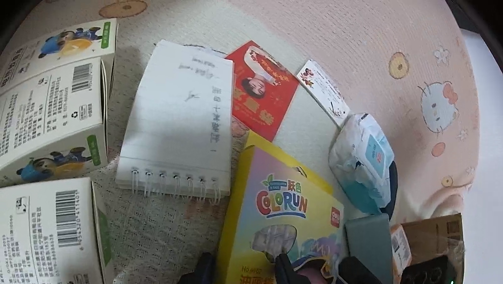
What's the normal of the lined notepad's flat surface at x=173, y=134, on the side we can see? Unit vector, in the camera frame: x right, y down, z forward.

x=0.56, y=-0.40, z=-0.72

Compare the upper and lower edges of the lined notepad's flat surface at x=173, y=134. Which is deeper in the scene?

The upper edge.

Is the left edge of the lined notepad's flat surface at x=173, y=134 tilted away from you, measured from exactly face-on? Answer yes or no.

No.

